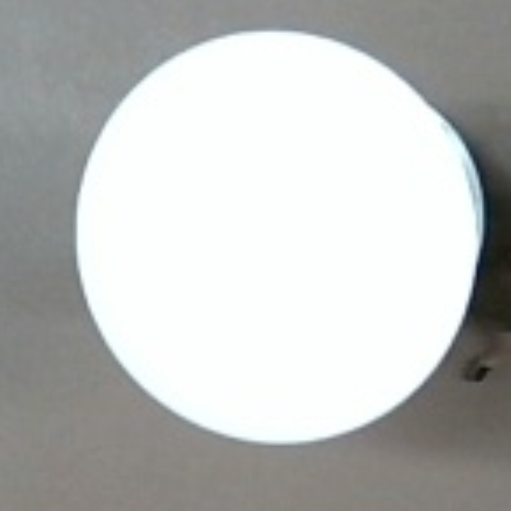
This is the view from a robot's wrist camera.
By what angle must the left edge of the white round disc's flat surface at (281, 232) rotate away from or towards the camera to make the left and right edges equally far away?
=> Turn it away from the camera by 6°
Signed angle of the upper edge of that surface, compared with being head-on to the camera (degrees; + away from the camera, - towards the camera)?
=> 5
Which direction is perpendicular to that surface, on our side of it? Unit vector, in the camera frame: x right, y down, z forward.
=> (0.09, -0.07, -0.99)
